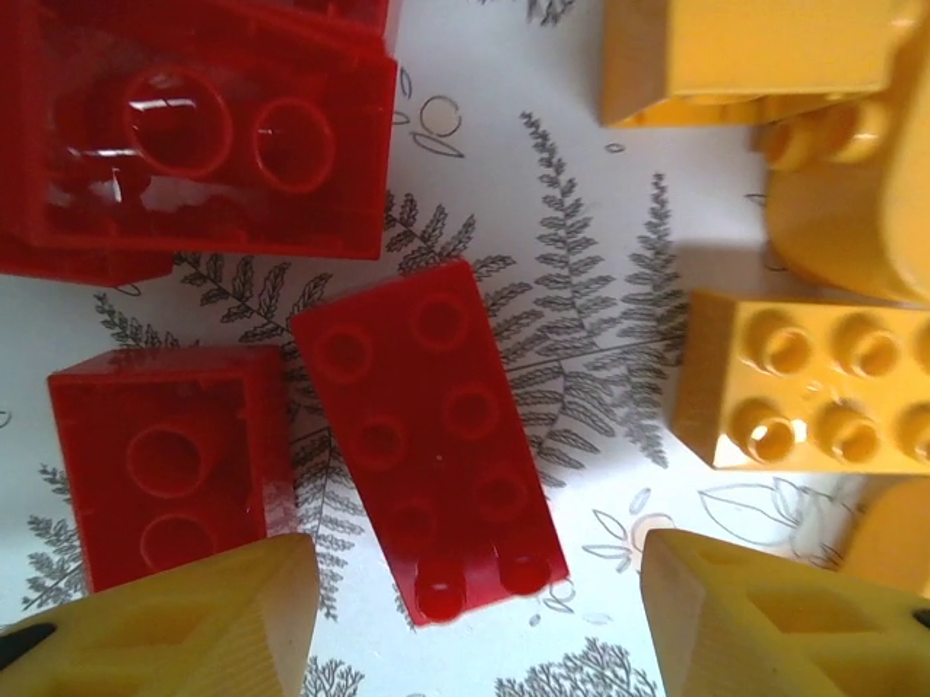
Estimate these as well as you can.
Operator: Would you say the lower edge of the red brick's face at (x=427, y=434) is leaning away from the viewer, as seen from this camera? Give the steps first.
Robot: Normal (right, down, forward): x=0.08, y=0.21, z=-0.97
Result: yes
